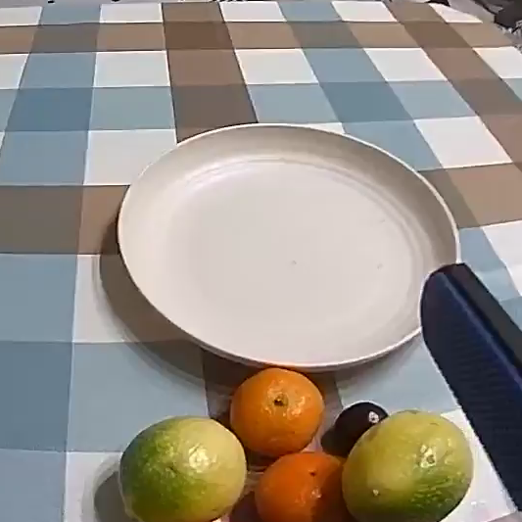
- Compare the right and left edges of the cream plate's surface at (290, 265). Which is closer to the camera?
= Left
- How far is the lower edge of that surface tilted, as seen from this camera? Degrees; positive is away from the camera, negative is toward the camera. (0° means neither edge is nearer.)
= -41
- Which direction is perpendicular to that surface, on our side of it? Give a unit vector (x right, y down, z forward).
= x=0.11, y=-0.66, z=-0.75
